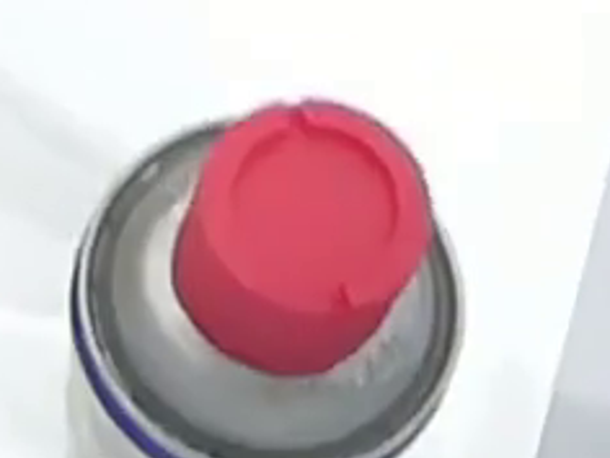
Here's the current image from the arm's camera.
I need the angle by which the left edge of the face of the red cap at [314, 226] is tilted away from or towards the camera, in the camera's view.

towards the camera by 4 deg

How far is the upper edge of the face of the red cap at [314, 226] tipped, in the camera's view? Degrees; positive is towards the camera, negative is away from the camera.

-11

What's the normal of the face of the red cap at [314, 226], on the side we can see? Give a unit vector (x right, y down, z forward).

[0.06, -0.19, -0.98]

